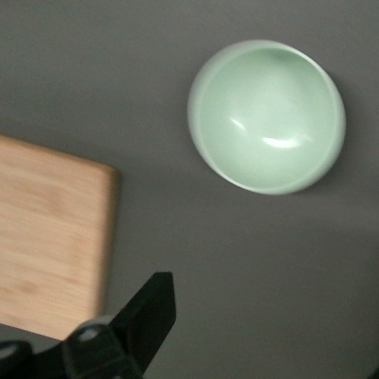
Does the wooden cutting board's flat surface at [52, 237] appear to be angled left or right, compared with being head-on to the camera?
Left.

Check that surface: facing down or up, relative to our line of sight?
Down.

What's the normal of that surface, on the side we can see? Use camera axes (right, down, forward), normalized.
(-0.37, 0.31, -0.87)

